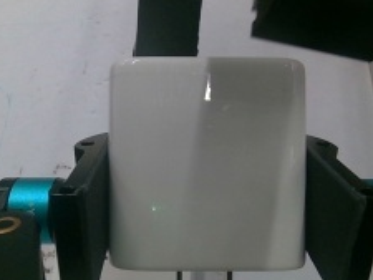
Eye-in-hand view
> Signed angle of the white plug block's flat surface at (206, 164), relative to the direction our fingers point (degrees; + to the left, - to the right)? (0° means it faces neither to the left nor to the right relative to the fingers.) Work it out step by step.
Normal (right, down, forward): x=0.04, y=-0.05, z=-1.00
Fingers: x=-0.05, y=-0.25, z=0.97
Result: 0
